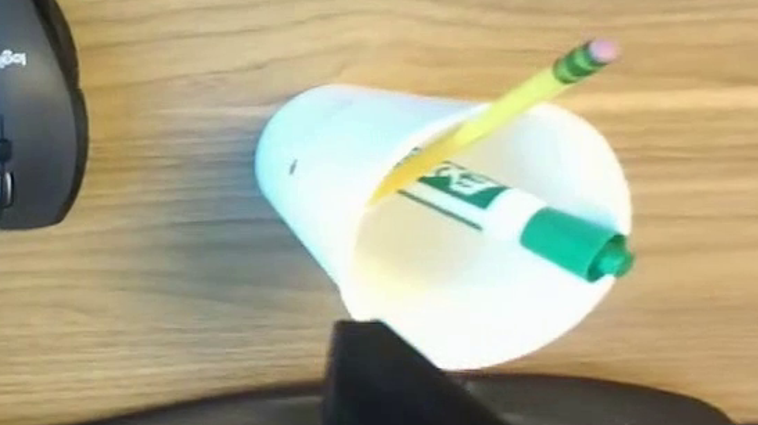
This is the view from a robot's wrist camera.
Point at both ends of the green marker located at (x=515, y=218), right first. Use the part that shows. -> (x=629, y=270) and (x=412, y=171)
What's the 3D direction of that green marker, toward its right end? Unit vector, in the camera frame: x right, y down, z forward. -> (0.74, 0.43, -0.51)
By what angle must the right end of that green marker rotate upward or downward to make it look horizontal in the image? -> Turn it up by 25 degrees
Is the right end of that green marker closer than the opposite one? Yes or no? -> Yes
